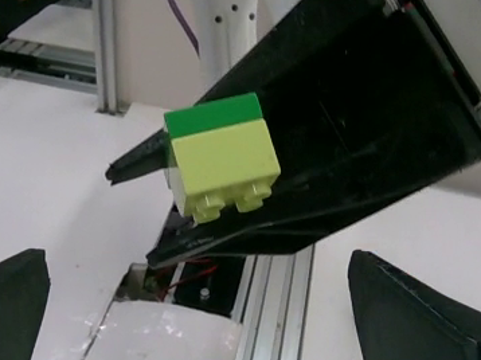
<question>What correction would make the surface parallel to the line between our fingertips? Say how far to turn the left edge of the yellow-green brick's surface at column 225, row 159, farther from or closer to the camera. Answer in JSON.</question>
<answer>{"turn": "farther", "degrees": 5}</answer>
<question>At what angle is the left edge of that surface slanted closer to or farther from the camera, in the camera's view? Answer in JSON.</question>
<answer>{"direction": "closer", "degrees": 6}</answer>
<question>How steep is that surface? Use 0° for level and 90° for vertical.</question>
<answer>35°</answer>
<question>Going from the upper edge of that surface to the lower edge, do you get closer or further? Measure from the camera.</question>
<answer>closer</answer>
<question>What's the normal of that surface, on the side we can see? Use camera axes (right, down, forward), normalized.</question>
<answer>[0.12, -0.29, -0.95]</answer>
